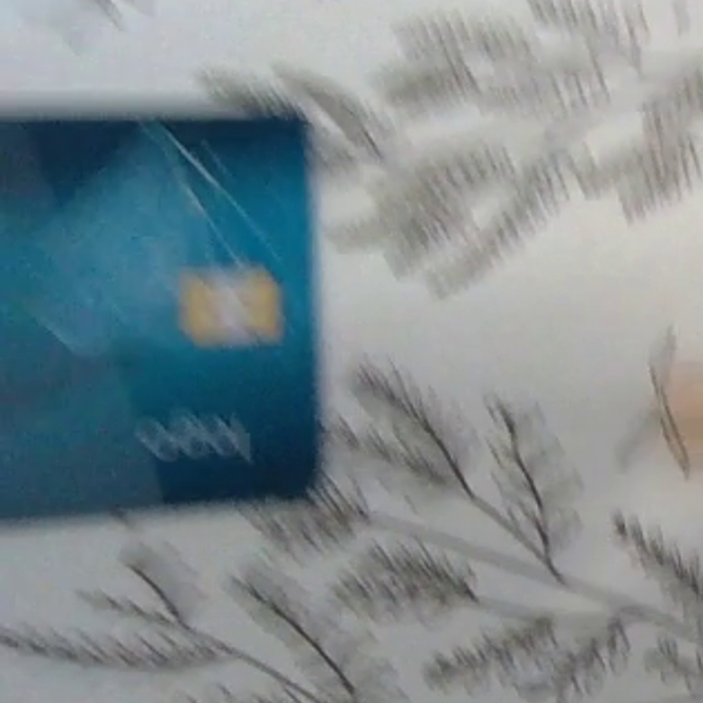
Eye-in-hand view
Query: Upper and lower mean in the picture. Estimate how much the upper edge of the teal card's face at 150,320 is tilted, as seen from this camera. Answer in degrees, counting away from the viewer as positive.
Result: 5
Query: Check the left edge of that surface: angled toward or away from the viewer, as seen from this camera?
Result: away
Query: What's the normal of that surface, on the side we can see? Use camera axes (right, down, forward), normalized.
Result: x=-0.33, y=-0.05, z=-0.94
